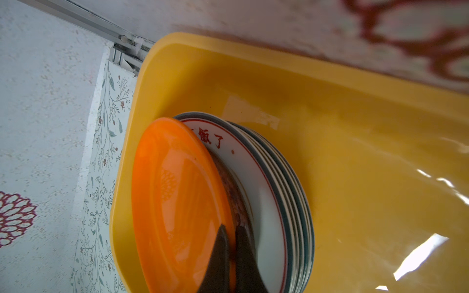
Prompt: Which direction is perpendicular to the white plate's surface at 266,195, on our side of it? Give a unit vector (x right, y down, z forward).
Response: [-0.49, 0.04, -0.87]

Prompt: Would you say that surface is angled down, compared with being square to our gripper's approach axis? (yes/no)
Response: No

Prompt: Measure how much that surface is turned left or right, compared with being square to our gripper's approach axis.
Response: Left by 33°

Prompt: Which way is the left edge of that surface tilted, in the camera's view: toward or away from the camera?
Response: Away

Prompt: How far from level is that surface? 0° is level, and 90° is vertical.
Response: 3°

